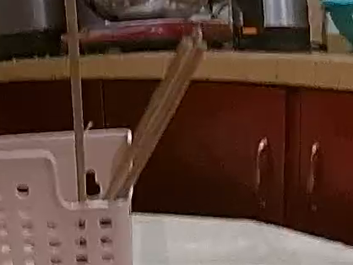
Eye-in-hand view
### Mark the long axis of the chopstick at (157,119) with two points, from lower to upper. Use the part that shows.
(113,202) and (199,37)

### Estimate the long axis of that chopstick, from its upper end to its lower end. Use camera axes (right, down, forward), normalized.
x=-0.43, y=0.76, z=0.49

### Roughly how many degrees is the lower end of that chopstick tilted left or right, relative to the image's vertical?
28° left

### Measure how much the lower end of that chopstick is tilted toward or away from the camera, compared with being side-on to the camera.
30° away

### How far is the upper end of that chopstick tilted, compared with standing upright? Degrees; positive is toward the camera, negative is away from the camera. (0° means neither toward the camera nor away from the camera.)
24

